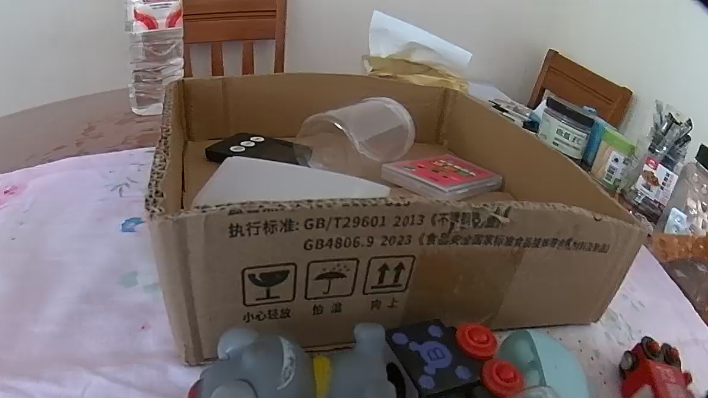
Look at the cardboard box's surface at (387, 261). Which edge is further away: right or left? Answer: right
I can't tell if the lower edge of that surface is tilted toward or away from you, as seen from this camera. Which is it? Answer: away
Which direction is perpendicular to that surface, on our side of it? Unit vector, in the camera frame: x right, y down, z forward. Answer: x=0.32, y=0.47, z=-0.82
